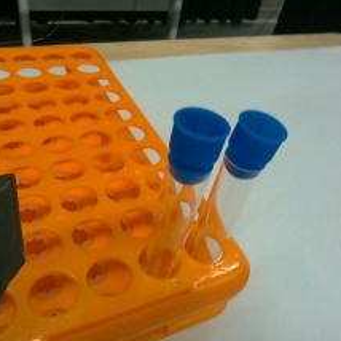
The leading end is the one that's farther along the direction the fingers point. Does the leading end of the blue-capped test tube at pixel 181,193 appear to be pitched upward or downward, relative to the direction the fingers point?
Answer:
Down
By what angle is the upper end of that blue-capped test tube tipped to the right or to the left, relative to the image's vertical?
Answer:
17 deg right
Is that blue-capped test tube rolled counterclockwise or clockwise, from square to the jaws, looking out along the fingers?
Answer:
CW
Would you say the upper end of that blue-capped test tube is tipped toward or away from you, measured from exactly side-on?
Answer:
Toward
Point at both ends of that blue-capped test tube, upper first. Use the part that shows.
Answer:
206,109 and 155,277
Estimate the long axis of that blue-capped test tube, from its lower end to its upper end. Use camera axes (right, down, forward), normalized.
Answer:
x=0.17, y=-0.69, z=-0.70
